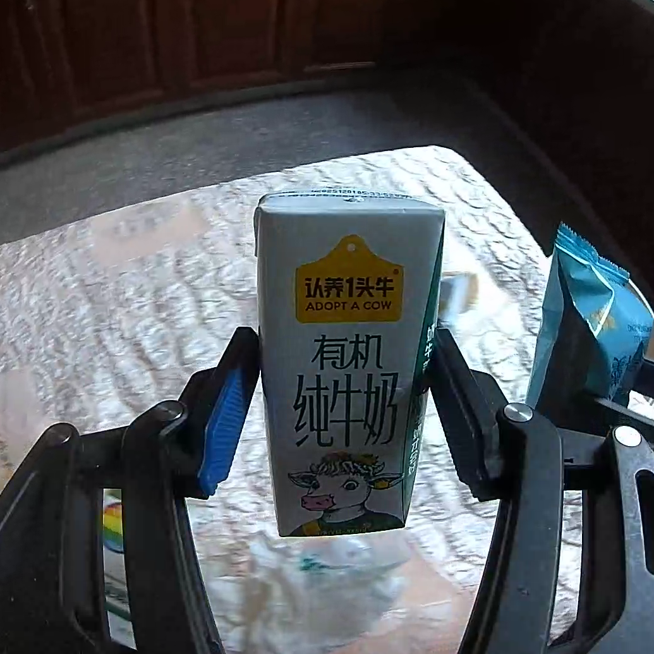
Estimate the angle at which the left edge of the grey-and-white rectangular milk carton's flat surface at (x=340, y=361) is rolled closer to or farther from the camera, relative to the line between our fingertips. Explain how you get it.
Normal (right, down, forward): x=0.03, y=0.37, z=-0.93
Line between the fingertips: x=1.00, y=0.01, z=-0.03
Result: closer by 3 degrees
